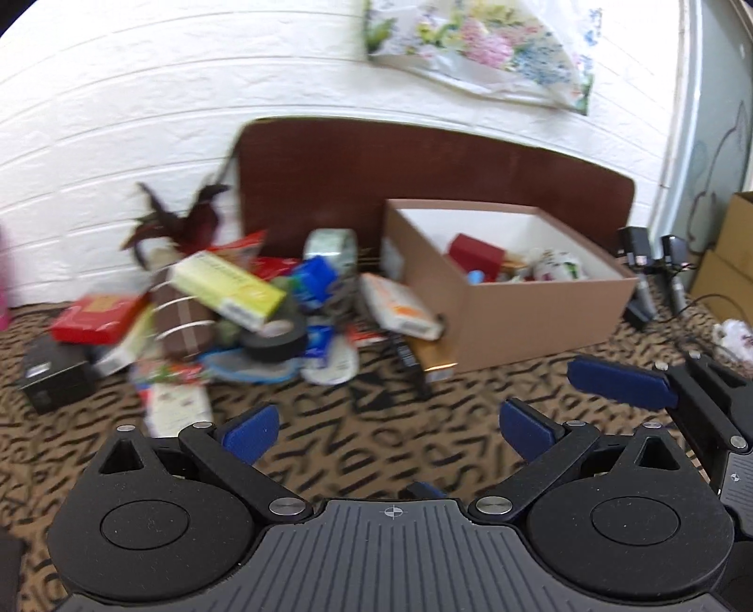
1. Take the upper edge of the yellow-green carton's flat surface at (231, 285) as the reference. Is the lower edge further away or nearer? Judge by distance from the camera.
Nearer
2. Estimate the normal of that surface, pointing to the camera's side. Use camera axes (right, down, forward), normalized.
[0.46, -0.77, -0.43]
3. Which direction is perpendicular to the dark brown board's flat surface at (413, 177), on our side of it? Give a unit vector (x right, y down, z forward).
[0.27, 0.48, -0.83]
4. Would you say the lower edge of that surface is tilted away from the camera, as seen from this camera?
Yes
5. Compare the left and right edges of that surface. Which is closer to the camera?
The left edge
